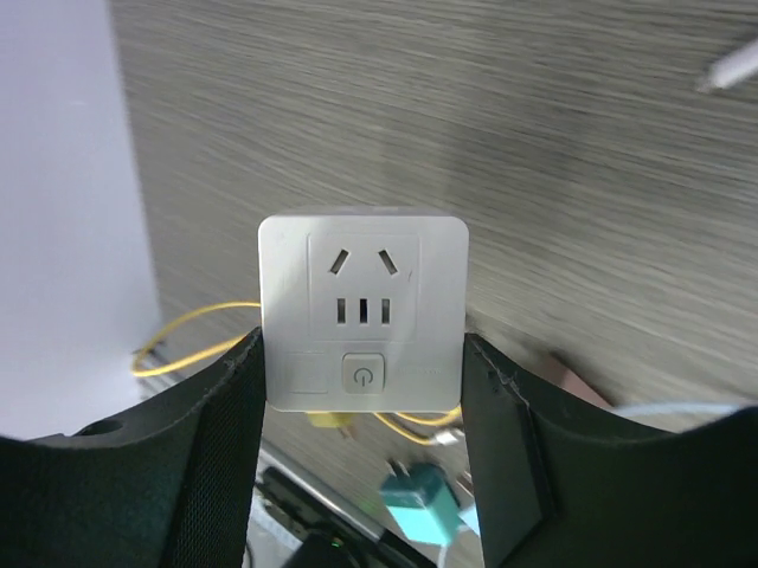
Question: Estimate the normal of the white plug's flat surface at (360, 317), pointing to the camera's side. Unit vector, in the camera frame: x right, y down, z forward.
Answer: (-0.06, 0.22, -0.97)

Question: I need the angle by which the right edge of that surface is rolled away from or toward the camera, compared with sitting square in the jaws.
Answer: toward by 4°

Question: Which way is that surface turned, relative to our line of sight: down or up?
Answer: down

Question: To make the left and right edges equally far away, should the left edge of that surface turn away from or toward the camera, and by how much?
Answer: turn it toward the camera by 6°

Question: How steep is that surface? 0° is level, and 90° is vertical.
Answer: 35°

